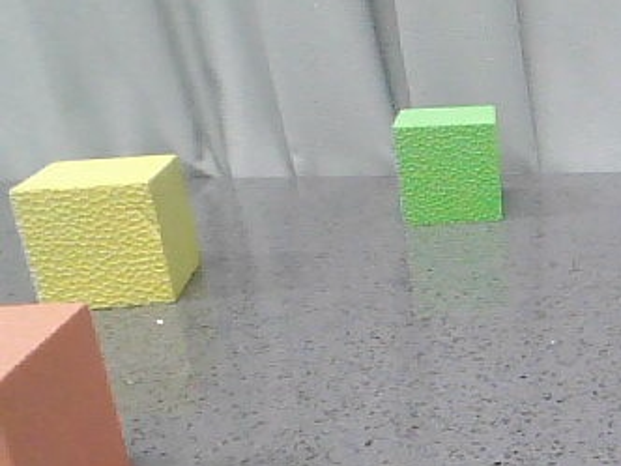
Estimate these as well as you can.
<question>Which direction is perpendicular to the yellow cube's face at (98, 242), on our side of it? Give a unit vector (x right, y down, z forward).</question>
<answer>[-0.08, 0.29, -0.95]</answer>
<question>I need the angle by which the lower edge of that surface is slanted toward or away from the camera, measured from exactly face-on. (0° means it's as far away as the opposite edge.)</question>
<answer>Away from the camera by 18°.</answer>
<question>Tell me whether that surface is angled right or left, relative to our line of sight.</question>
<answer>Left.</answer>
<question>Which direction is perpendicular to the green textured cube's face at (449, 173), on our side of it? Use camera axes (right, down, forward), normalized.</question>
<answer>[-0.14, 0.31, -0.94]</answer>
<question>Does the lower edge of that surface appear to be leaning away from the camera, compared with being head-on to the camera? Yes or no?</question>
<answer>Yes.</answer>
